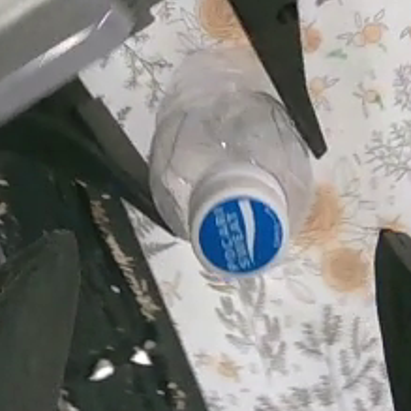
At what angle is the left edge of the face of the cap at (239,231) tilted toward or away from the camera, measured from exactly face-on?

0°

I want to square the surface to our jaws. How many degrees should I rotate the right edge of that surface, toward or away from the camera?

0°

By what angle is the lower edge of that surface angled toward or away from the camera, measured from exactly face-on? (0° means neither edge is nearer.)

20° away from the camera

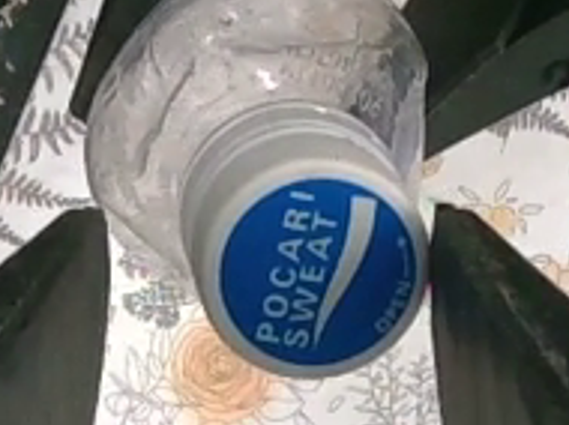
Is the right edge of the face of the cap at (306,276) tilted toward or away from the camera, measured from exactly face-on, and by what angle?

8° away from the camera

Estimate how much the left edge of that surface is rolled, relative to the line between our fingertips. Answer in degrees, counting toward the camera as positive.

7

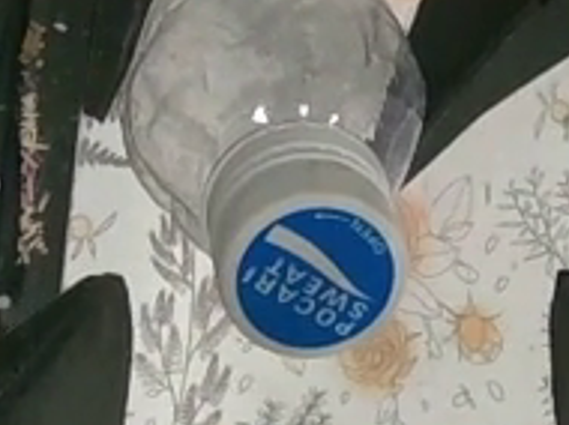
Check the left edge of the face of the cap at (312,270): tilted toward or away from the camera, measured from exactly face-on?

Toward the camera

